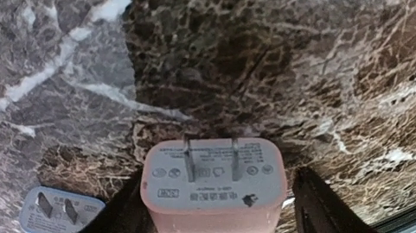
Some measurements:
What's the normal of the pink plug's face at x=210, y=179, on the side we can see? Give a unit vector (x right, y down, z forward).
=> x=-0.01, y=-0.56, z=-0.83
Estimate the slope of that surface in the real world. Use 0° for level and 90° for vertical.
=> 81 degrees
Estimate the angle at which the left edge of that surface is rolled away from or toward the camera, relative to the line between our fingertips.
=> 2 degrees toward
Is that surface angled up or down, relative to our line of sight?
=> up
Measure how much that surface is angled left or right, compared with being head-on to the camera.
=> 1 degree left
